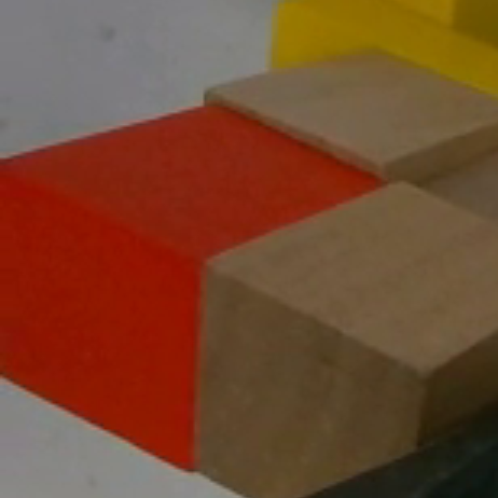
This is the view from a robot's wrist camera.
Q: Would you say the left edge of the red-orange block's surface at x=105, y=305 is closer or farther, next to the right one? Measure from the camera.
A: Farther.
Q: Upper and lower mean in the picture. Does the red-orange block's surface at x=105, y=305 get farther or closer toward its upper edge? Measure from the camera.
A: Closer.
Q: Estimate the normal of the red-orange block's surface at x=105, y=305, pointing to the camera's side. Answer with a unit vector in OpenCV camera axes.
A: (-0.72, 0.26, -0.64)
